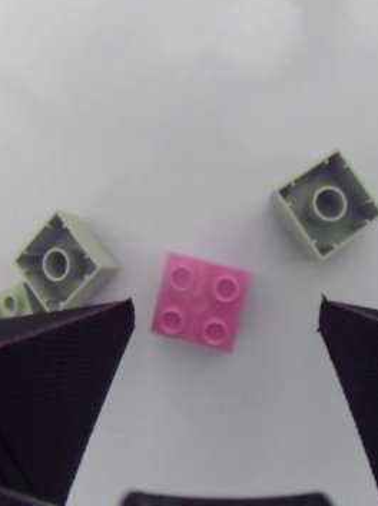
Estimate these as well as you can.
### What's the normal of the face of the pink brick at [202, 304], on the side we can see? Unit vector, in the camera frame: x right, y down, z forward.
x=-0.11, y=-0.05, z=-0.99

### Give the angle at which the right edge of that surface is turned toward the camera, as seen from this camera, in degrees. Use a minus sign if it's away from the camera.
4

